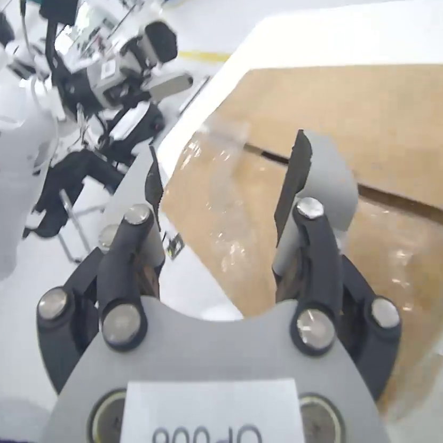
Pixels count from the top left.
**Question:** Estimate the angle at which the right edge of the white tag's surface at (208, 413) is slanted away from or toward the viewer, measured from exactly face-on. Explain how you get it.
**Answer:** Normal (right, down, forward): x=0.00, y=-0.62, z=-0.78
Result: 2 degrees toward the viewer.

